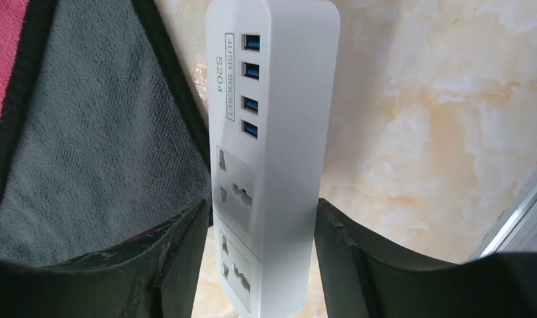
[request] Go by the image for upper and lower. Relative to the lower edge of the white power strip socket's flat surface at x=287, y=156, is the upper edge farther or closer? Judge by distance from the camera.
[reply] closer
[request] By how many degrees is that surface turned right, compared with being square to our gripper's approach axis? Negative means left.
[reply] 22
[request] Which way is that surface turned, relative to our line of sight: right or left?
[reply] right
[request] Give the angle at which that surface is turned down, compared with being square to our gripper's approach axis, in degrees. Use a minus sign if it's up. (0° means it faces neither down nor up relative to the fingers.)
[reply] -26
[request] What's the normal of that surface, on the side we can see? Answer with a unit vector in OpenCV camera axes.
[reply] (0.35, 0.37, -0.86)
